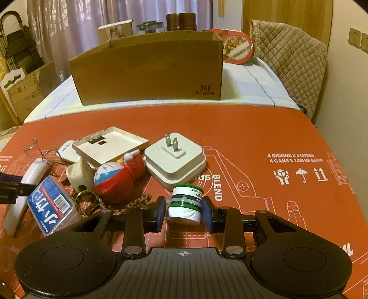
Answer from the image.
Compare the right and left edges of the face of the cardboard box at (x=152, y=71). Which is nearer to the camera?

Right.

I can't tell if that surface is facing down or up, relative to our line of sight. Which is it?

Down.

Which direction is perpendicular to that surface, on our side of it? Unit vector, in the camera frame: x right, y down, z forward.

(-0.09, 0.72, -0.69)

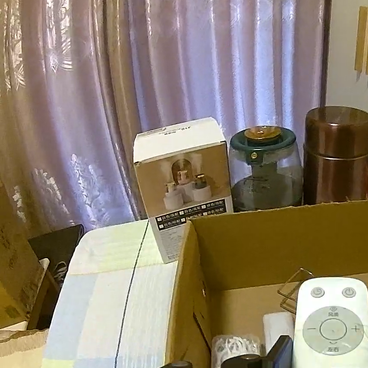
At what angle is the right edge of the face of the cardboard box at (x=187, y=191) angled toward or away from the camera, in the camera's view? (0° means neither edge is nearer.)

7° away.

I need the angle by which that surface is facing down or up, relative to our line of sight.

27° down.

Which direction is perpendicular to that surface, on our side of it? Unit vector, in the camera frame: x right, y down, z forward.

(0.10, 0.44, -0.89)

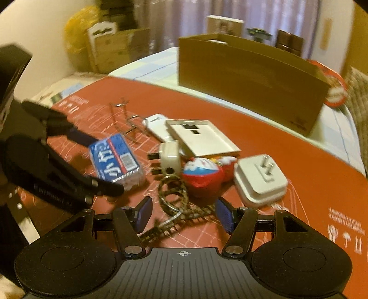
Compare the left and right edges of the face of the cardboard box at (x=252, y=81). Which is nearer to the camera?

Right.

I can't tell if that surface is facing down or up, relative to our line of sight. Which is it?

Down.

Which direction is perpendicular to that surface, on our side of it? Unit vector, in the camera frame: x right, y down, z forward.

(-0.57, 0.60, -0.57)

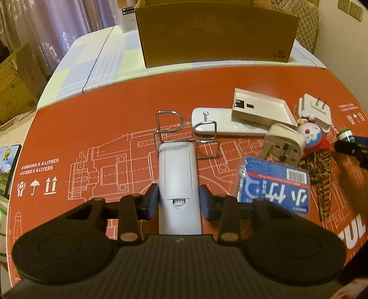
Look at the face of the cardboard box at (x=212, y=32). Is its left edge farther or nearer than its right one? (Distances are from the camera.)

Nearer.

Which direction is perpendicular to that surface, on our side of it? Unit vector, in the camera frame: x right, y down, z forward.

(0.16, 0.85, -0.49)

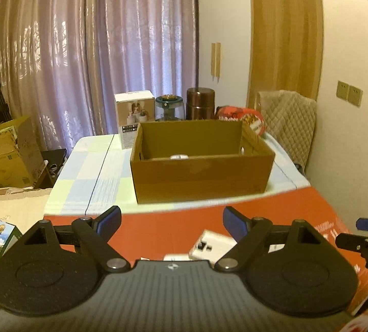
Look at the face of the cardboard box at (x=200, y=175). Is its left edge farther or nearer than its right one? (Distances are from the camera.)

Nearer.

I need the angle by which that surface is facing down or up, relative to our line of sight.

39° down.

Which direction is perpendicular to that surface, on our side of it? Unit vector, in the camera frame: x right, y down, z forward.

(0.12, 0.59, -0.80)

